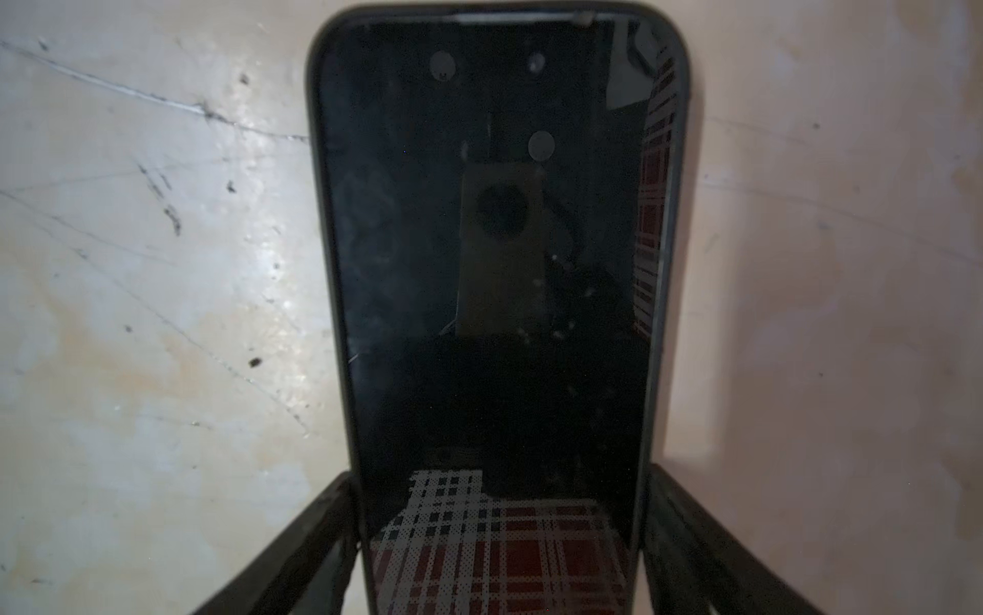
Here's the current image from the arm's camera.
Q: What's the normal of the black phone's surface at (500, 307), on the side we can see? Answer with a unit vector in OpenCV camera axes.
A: [-0.01, 0.22, -0.98]
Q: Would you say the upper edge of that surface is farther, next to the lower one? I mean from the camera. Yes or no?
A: No.
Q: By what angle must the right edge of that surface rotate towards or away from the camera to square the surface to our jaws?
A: 0 degrees.
